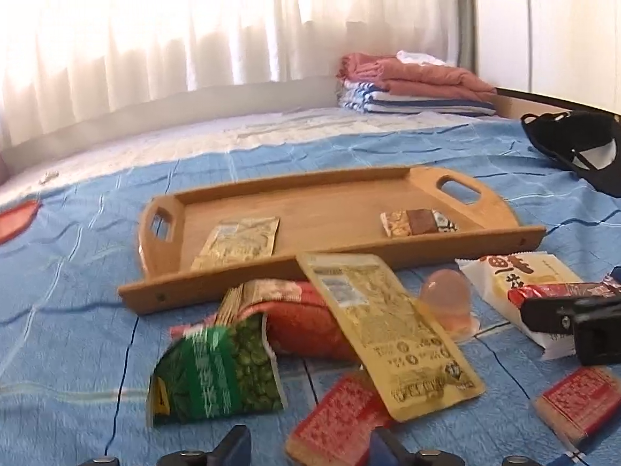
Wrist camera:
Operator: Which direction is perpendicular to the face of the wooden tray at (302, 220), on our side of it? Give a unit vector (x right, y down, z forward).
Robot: x=-0.05, y=-0.94, z=-0.34
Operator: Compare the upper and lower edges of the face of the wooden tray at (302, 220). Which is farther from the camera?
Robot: upper
